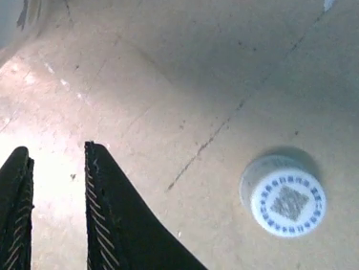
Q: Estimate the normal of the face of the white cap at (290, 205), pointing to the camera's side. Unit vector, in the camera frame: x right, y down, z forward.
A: (0.20, 0.30, -0.93)
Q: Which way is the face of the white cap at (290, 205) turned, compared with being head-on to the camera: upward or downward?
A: down
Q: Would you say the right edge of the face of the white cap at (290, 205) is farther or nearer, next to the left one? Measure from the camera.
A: farther
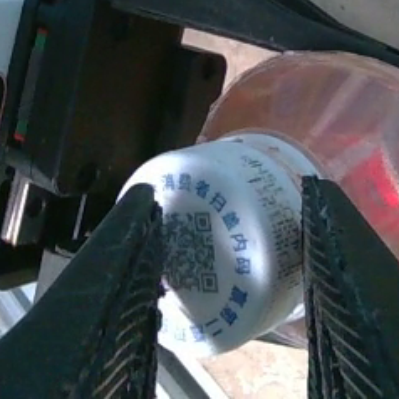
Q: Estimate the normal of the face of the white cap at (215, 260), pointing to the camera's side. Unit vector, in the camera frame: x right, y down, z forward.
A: (-0.43, 0.16, -0.89)
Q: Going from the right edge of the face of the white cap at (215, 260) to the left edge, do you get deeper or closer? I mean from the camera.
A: deeper
